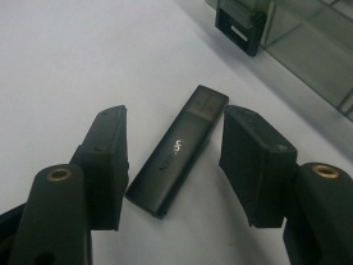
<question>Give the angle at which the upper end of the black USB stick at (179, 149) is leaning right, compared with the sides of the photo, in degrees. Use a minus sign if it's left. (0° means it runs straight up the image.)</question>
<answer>33</answer>
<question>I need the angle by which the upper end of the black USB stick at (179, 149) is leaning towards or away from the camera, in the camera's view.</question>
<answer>away from the camera by 19°</answer>
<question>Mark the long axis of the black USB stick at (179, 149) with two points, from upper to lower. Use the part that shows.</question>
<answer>(216, 90) and (141, 208)</answer>
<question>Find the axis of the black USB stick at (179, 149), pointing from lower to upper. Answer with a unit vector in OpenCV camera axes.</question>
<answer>(0.51, -0.78, 0.36)</answer>
